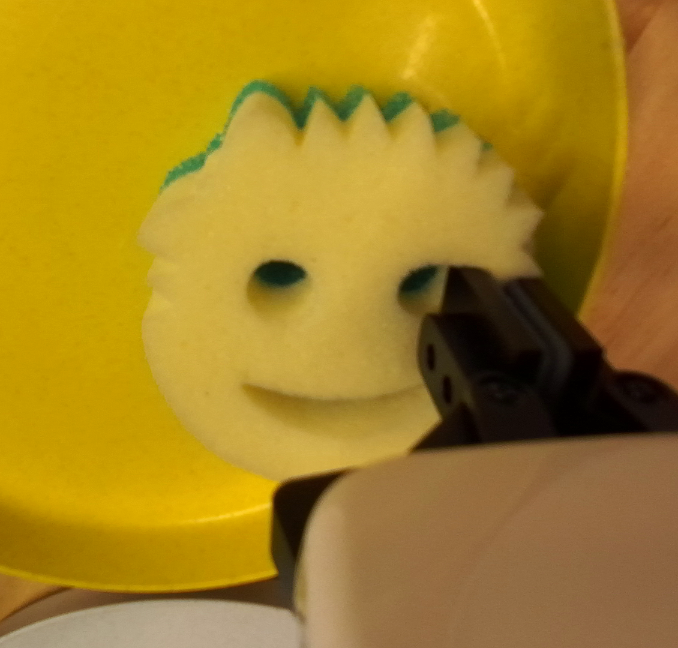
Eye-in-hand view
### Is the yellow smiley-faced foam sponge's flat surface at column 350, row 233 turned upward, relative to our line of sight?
No

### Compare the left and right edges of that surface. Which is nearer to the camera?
Left

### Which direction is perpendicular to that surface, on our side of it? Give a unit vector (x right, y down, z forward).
x=0.16, y=0.41, z=-0.90

